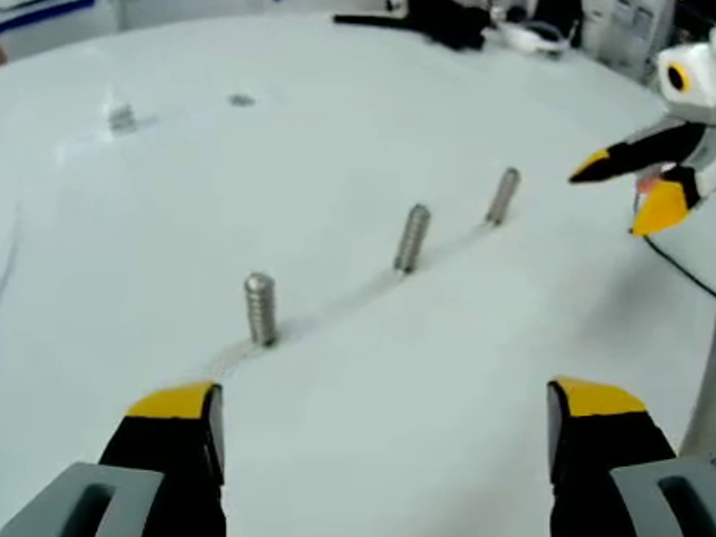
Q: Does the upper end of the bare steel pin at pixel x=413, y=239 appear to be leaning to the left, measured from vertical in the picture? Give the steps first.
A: Ends: upper x=423, y=205; lower x=402, y=273
Result: no
